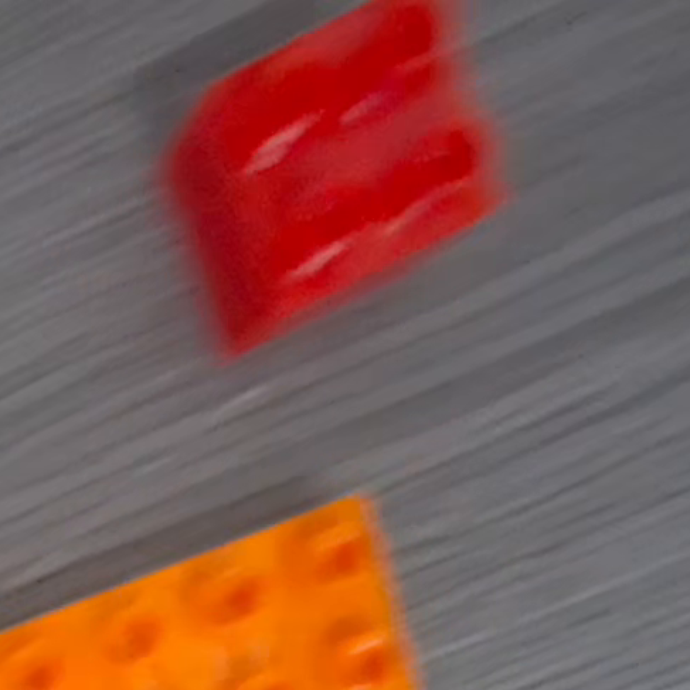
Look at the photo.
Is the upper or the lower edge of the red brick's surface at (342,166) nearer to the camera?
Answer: lower
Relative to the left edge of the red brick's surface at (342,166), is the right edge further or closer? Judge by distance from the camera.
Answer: further
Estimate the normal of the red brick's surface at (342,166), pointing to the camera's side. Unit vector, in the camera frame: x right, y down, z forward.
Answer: x=0.37, y=-0.31, z=-0.88
